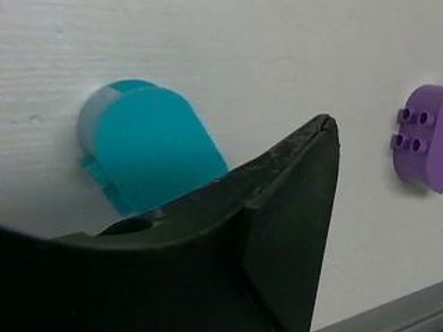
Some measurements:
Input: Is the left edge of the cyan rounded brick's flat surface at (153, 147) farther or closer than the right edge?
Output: Closer.
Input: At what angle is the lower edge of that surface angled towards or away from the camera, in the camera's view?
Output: Away from the camera by 9°.
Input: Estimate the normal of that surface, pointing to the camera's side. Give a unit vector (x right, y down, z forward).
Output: (0.37, 0.18, -0.91)
